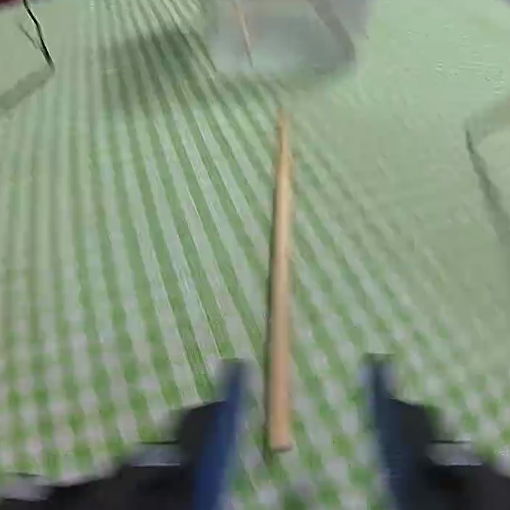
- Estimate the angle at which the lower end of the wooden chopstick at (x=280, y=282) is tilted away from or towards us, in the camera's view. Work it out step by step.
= Ends: lower (x=277, y=453); upper (x=285, y=111)
Axis, upper to lower (right, down, forward): [-0.06, 0.76, -0.65]
Result: Towards by 44°
